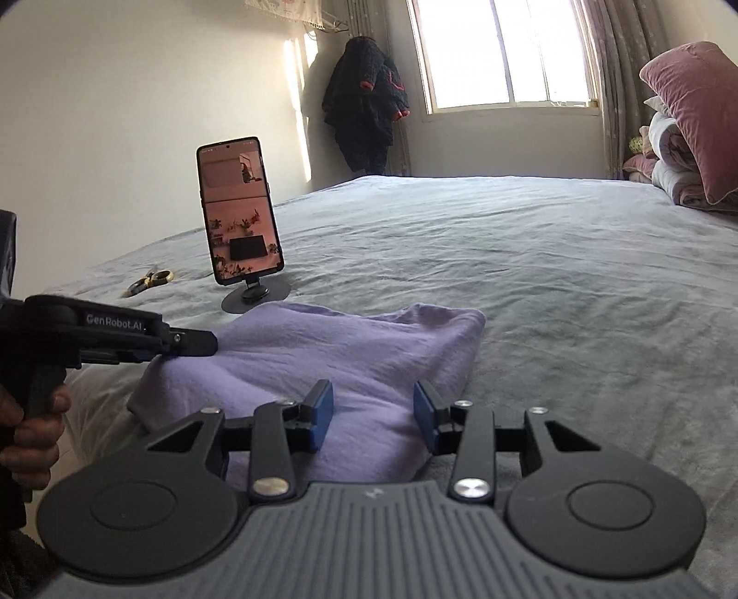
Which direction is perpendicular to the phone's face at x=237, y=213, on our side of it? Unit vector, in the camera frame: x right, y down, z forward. x=0.33, y=-0.07, z=-0.94
